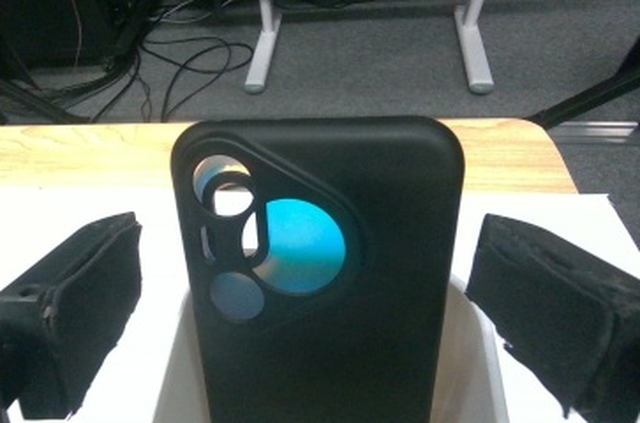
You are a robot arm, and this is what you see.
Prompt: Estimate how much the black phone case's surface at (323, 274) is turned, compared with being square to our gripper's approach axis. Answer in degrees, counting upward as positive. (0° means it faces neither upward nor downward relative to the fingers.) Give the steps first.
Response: Normal (right, down, forward): x=0.02, y=0.32, z=-0.95
Fingers: x=-0.14, y=-0.30, z=0.94
Result: -2

